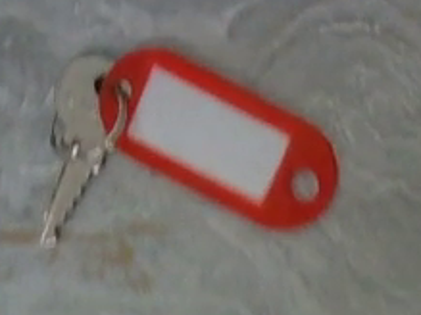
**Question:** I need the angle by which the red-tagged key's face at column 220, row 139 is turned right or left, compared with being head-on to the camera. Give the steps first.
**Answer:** Normal (right, down, forward): [-0.30, -0.03, -0.95]
Result: 17 deg left.

